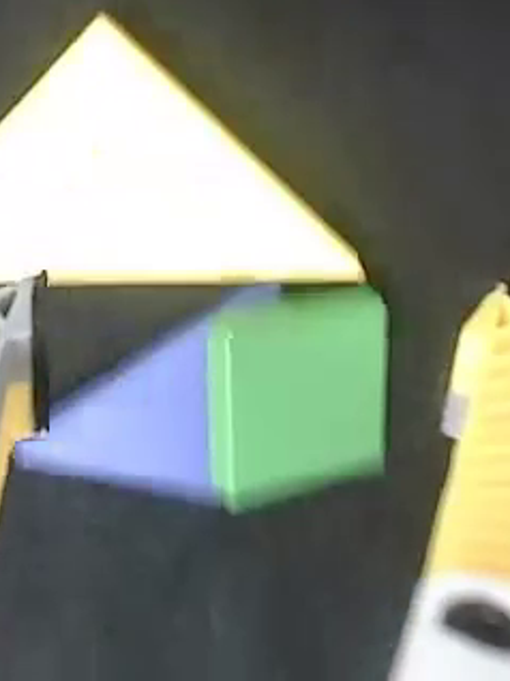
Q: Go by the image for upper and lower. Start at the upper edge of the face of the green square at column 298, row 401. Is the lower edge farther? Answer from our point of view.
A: yes
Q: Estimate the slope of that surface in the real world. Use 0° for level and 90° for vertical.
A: 14 degrees
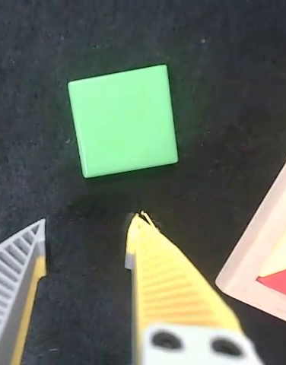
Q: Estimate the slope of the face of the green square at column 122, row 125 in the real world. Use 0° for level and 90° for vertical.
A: 2 degrees
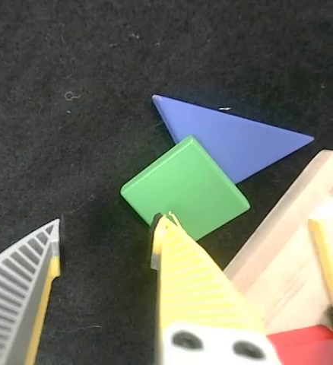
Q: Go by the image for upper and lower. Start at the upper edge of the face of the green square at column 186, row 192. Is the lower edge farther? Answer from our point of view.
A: yes
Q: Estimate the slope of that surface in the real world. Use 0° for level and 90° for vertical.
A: 9 degrees
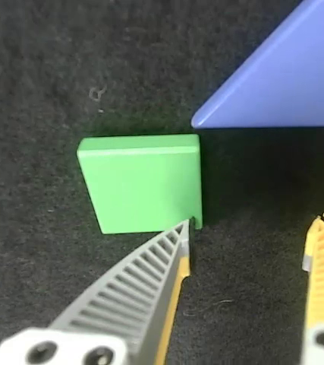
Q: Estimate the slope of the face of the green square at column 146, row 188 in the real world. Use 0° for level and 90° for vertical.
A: 3 degrees
